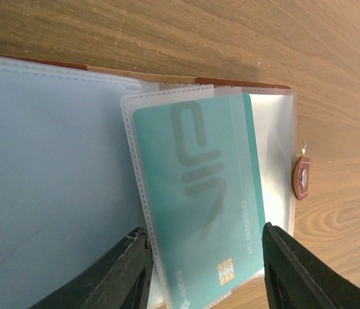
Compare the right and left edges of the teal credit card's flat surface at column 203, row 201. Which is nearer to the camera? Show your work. Normal (right, down, forward): (0.47, 0.08, -0.88)
Result: Left.
